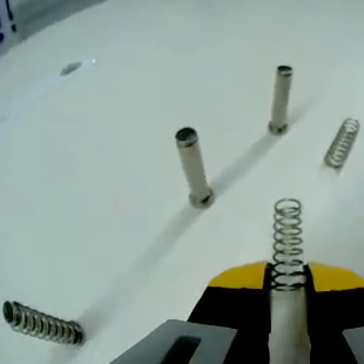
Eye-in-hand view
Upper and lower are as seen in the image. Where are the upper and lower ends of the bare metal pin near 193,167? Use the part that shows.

183,128 and 205,207

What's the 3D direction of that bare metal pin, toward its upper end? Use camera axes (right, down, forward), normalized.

(-0.22, -0.59, -0.78)

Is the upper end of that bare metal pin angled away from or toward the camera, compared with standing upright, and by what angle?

0 degrees

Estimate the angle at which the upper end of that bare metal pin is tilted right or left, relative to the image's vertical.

left by 16 degrees

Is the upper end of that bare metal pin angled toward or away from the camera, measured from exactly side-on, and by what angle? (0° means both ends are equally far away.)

toward by 51 degrees

